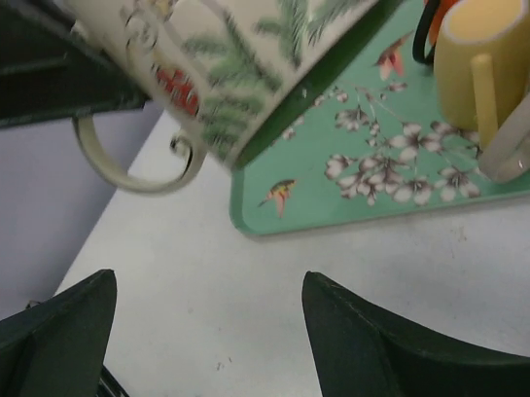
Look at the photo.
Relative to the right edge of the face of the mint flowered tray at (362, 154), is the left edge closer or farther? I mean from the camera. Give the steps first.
Normal (right, down, forward): x=-0.46, y=-0.42, z=-0.78
Result: Farther
